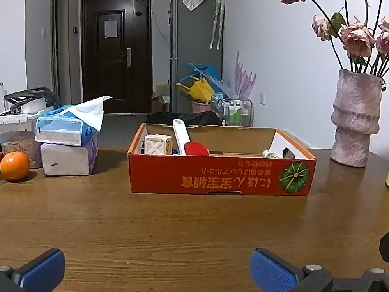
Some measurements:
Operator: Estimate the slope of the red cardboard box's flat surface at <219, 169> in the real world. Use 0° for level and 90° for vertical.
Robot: 87 degrees
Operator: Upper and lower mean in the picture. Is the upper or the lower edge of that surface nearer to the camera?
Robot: The upper edge
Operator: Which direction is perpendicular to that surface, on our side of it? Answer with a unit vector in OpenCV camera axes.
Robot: [0.06, 0.34, -0.94]
